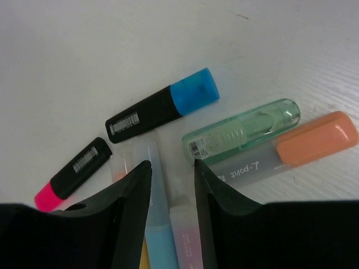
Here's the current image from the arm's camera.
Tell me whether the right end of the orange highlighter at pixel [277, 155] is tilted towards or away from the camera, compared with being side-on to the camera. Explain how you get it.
Ends: right [355, 127]; left [214, 177]
Axis, left to right (right, down, forward): [0.77, -0.39, -0.50]
Result: towards
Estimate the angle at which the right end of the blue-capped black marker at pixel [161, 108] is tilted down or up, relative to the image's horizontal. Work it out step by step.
Ends: right [214, 83]; left [107, 134]
Result: up by 26 degrees
